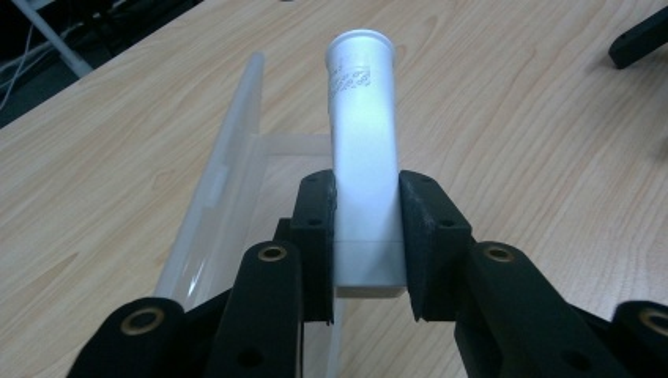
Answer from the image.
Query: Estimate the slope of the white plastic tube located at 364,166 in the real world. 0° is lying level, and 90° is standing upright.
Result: 13°
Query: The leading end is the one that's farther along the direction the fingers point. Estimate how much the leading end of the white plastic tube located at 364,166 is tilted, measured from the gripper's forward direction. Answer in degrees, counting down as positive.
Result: -53
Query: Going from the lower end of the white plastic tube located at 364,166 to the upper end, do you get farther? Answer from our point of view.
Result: yes
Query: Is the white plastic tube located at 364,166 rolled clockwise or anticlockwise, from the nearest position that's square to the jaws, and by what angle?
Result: anticlockwise by 1°
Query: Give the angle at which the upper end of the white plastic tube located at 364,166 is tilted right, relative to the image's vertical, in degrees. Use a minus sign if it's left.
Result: -3
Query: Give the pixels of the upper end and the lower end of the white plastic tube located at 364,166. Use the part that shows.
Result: 356,30 and 371,297
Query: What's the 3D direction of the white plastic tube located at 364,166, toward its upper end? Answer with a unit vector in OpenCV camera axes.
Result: x=-0.02, y=-0.94, z=0.34
